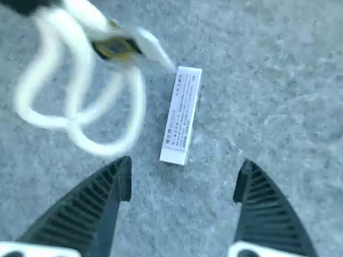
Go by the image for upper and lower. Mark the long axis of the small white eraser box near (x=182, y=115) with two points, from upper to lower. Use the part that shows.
(x=189, y=67) and (x=174, y=164)

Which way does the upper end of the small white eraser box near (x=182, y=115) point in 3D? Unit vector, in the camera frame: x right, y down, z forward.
(0.16, -0.98, 0.12)

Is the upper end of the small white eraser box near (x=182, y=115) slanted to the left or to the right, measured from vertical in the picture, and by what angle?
right by 9 deg

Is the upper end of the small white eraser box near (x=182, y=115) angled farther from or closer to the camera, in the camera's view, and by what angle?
farther by 10 deg

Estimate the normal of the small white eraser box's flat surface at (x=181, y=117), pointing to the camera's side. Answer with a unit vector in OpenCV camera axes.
(-0.13, -0.14, -0.98)

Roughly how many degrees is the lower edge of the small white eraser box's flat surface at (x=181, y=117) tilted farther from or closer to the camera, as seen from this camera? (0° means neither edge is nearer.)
closer by 11 deg

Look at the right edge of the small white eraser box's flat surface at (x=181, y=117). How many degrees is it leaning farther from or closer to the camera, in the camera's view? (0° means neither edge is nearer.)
closer by 6 deg

